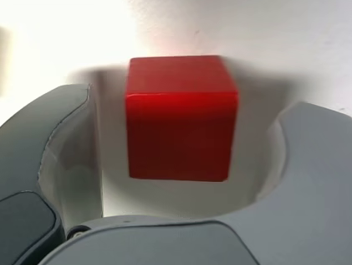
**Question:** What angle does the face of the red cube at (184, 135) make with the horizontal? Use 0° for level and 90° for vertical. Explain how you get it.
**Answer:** Normal (right, down, forward): x=0.11, y=0.42, z=-0.90
Up: x=0.07, y=0.52, z=-0.85
Result: 6 degrees

